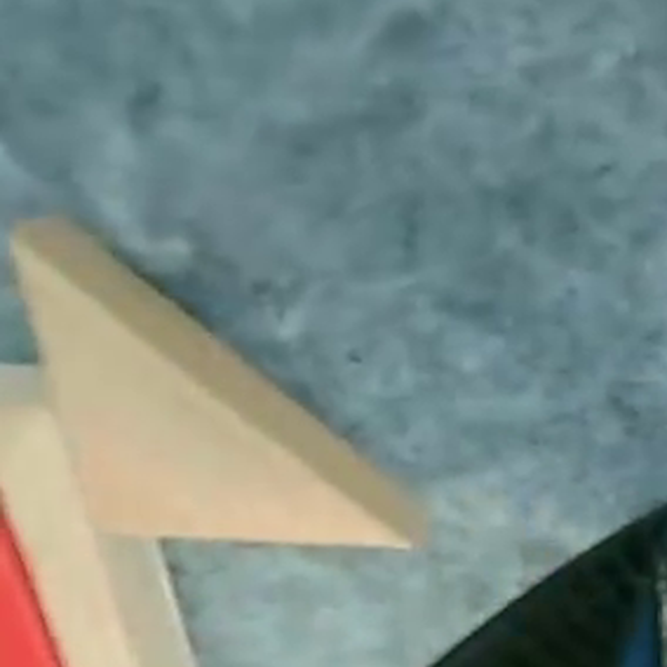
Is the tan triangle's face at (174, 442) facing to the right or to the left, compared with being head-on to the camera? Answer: left
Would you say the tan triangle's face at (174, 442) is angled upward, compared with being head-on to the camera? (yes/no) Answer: no
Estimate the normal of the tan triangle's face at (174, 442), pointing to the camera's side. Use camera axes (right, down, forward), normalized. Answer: [-0.38, 0.41, -0.83]
